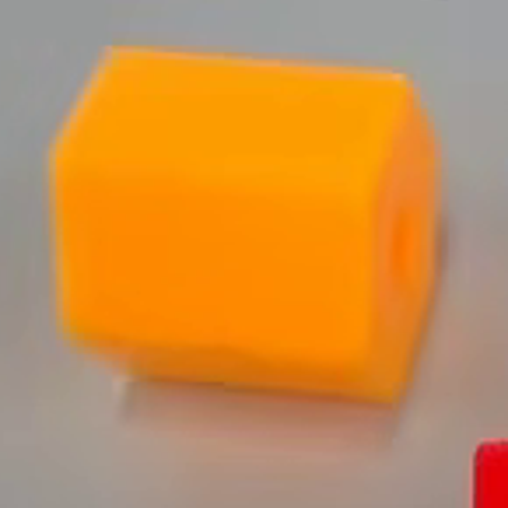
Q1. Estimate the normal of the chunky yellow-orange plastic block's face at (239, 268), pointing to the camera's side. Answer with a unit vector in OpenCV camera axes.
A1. x=-0.26, y=0.42, z=-0.87

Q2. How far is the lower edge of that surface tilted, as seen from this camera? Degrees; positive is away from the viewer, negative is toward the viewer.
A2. 27

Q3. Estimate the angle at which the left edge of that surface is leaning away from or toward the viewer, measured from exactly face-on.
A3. Away from the viewer by 17 degrees

